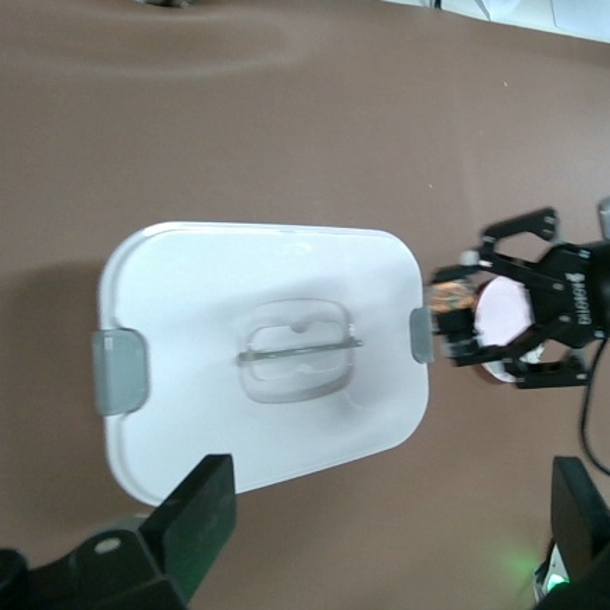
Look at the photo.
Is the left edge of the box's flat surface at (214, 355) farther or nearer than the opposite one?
nearer
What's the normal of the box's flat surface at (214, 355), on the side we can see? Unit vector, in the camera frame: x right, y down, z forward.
(0.49, -0.04, -0.87)
